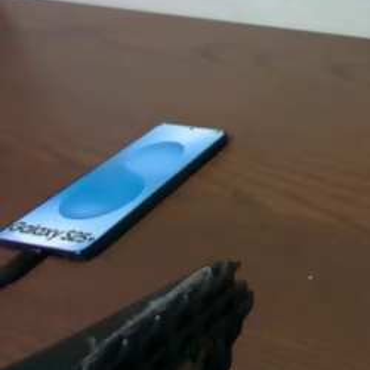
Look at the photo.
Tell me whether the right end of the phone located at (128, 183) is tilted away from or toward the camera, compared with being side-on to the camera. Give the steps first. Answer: Ends: right (213, 121); left (21, 260)
Axis, left to right (right, down, forward): (0.62, -0.58, 0.53)
Result: away
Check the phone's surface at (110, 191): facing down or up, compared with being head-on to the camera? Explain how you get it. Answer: Normal (right, down, forward): (-0.29, -0.80, -0.53)
Result: up
